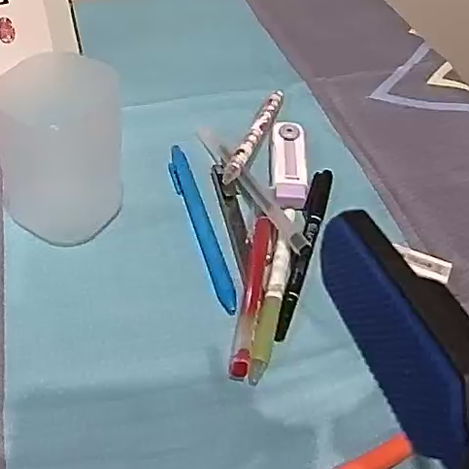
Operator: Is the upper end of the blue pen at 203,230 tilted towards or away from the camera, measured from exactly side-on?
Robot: Away.
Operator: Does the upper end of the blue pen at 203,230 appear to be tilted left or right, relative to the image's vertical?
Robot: Left.
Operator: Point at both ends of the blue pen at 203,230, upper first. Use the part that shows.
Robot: 171,146 and 234,315
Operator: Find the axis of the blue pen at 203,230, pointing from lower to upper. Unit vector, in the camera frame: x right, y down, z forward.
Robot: [-0.32, -0.74, 0.59]
